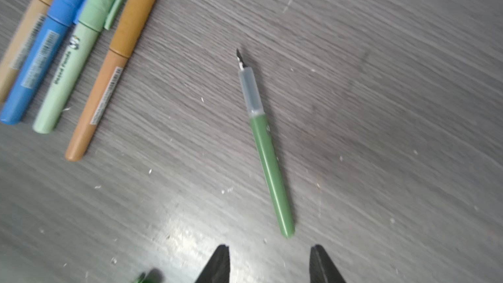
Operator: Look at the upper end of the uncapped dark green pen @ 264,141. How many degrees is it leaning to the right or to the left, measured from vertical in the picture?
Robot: 15° to the left
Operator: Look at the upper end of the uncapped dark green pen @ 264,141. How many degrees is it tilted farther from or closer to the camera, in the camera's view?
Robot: 5° closer to the camera
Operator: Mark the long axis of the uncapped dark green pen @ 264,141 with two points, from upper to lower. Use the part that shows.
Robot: 239,48 and 289,237
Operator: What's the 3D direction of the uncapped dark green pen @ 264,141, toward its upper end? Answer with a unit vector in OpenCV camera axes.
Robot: (-0.28, -0.96, -0.06)
